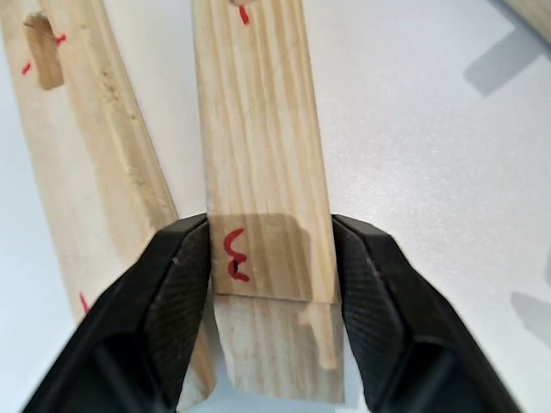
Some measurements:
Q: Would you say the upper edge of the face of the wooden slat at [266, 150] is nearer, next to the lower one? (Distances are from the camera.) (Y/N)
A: N
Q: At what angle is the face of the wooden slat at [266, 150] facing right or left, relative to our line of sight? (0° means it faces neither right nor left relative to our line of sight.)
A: left by 11°
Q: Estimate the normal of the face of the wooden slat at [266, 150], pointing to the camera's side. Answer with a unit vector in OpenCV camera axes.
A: x=-0.15, y=-0.11, z=-0.98
